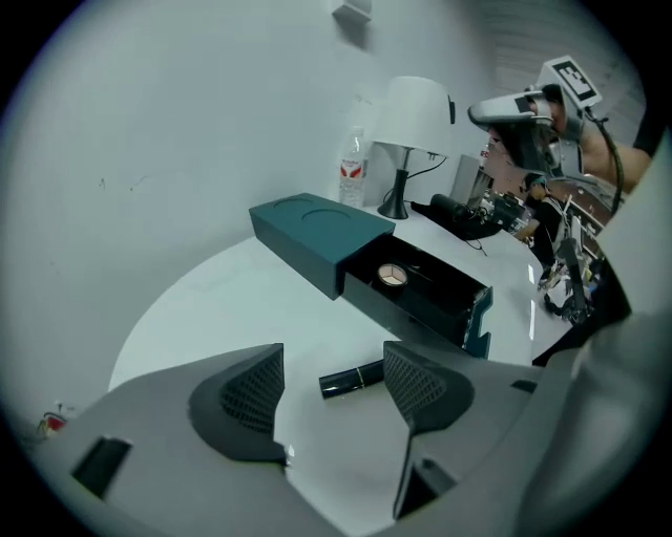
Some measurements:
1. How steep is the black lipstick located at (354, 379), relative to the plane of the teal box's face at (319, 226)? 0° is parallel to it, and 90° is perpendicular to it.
4°
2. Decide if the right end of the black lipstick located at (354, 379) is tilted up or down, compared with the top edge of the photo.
Up
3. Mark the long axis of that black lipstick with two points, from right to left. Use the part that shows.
(385, 367) and (320, 389)
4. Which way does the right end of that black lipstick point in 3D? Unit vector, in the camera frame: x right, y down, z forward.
(0.96, -0.22, 0.19)
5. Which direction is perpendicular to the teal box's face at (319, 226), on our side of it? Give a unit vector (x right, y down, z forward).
(0.03, -0.74, -0.68)
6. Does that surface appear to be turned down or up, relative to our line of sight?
Up
